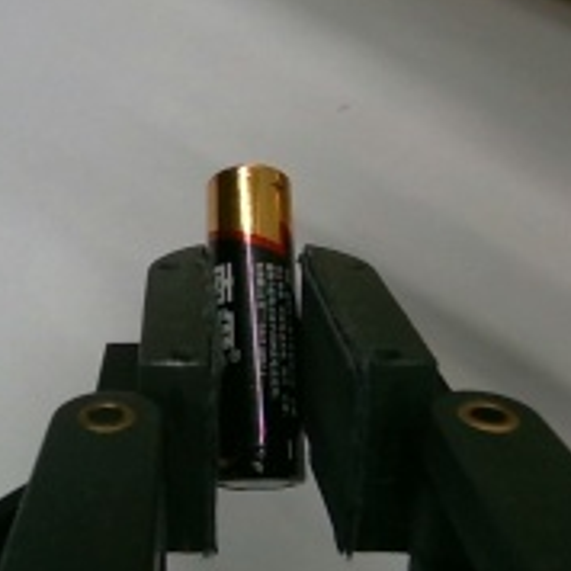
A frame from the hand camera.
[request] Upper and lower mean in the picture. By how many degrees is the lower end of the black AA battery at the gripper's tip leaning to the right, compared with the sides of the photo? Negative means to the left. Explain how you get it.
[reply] Ends: lower (265, 486); upper (246, 165)
Result: 3
